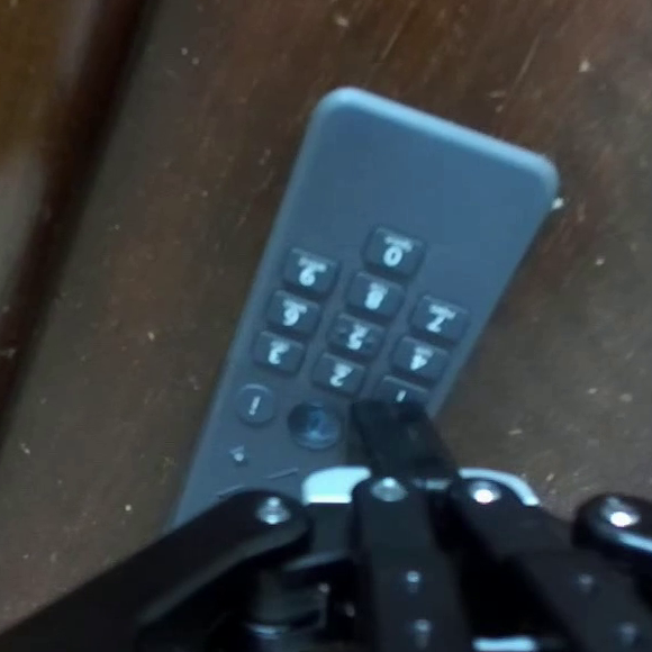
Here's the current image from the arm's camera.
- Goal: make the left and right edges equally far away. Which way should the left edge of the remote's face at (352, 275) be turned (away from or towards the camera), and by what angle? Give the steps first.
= Normal (right, down, forward): (-0.05, 0.45, -0.89)
Result: turn it 1° towards the camera
